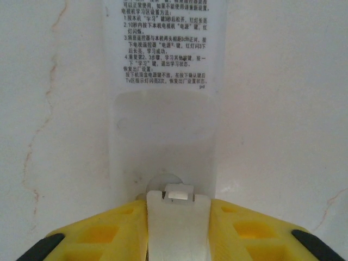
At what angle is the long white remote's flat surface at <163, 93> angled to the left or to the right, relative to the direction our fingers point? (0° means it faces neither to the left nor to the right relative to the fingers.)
8° to the right.
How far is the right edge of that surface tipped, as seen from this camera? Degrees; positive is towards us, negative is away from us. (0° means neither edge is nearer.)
-5
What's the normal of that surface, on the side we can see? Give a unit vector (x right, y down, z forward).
[0.13, 0.22, -0.97]
